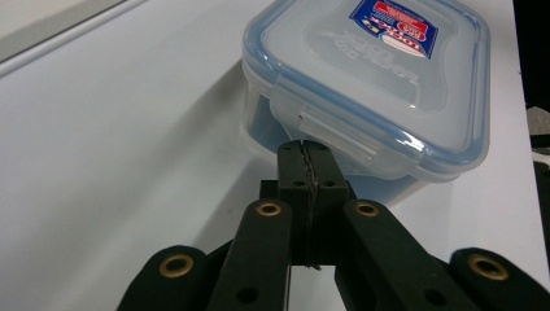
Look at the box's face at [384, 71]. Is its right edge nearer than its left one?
No
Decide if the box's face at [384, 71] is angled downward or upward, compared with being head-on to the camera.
Up
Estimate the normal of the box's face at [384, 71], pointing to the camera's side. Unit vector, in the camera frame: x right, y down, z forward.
(0.22, -0.49, -0.84)
